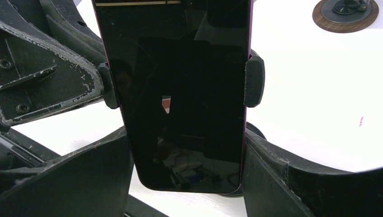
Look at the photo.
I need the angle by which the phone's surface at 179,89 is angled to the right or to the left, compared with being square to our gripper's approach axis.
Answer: 5 degrees left
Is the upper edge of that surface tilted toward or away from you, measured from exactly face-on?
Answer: toward
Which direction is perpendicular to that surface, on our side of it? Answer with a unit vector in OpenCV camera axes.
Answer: [-0.07, 0.44, -0.90]
